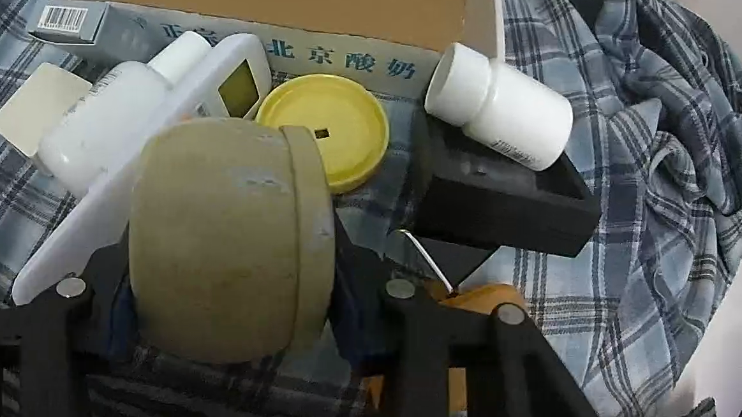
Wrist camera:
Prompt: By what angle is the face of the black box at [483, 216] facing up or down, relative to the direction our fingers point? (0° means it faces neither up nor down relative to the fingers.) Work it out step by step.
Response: Normal (right, down, forward): [-0.07, 0.58, -0.81]
Fingers: [-0.33, -0.47, 0.82]
Result: 9 degrees down

